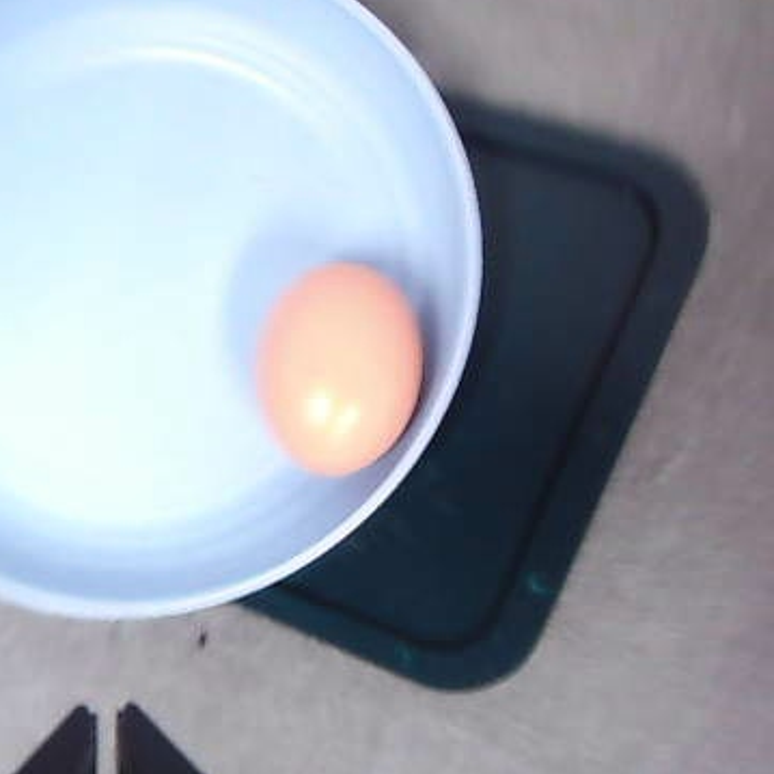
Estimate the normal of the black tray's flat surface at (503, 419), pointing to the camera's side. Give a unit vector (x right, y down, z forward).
(0.07, -0.19, -0.98)
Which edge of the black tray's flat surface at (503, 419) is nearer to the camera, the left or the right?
the left edge
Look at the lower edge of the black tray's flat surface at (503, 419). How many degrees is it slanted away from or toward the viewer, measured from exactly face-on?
9° toward the viewer
